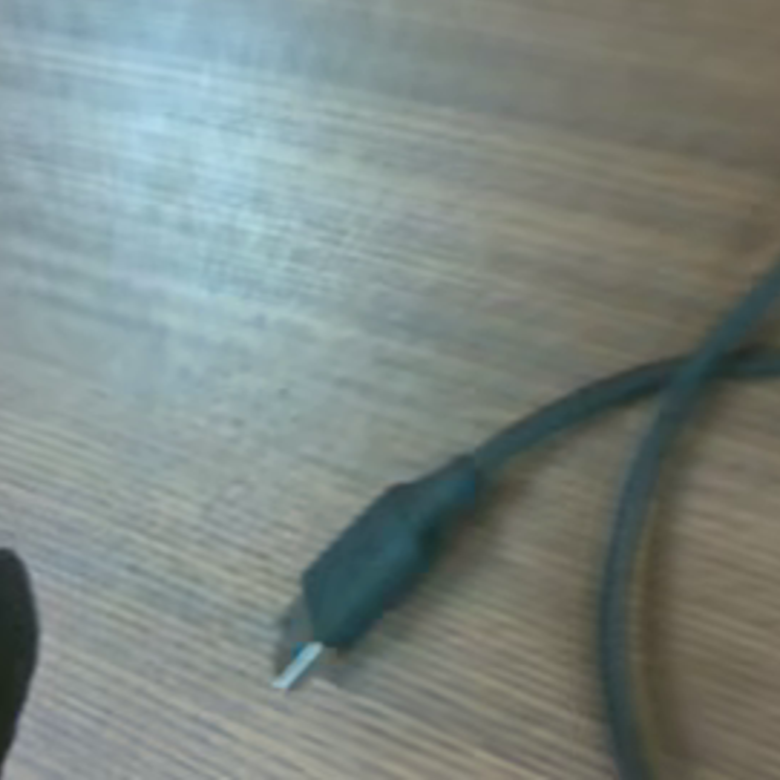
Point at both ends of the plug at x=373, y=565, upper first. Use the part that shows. x=470, y=459 and x=268, y=680
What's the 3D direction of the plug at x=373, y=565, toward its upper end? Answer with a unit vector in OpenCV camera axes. (0.63, -0.72, -0.29)
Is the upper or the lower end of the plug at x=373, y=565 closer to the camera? upper
